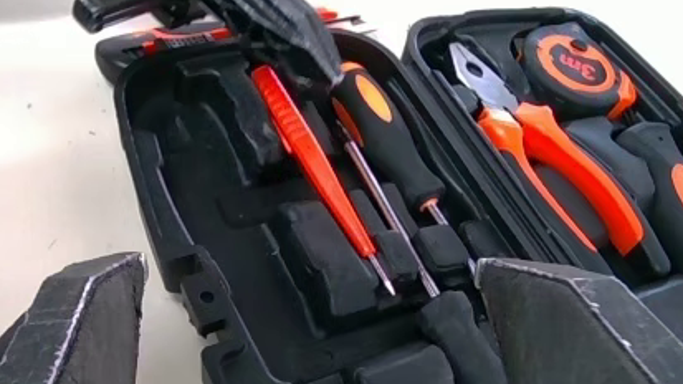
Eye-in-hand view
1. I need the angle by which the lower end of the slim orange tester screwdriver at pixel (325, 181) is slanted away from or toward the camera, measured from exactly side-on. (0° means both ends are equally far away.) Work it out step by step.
Ends: lower (392, 292); upper (257, 67)
Axis, upper to lower (right, down, forward): (0.48, 0.79, -0.39)
Result: 26 degrees toward the camera.
